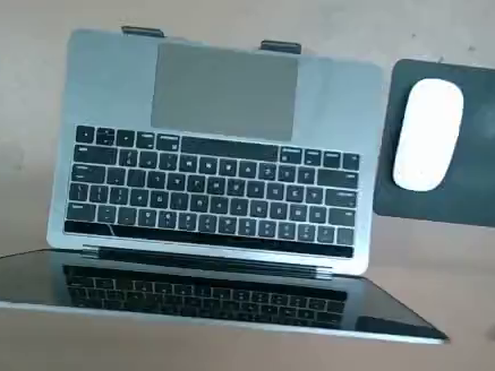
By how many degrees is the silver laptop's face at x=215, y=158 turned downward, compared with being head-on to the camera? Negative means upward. -15
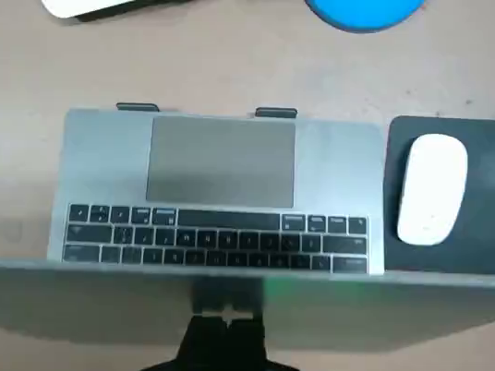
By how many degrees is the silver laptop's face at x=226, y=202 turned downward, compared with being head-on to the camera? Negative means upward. -11
